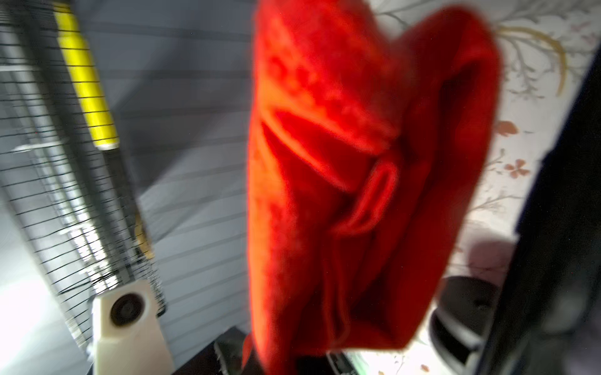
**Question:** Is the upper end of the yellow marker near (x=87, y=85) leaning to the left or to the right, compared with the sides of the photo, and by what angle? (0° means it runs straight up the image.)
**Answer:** left by 19 deg

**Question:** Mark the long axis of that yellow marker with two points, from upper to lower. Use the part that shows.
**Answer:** (x=59, y=2) and (x=109, y=149)

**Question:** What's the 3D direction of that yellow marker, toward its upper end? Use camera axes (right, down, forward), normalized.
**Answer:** [-0.09, -0.94, -0.32]

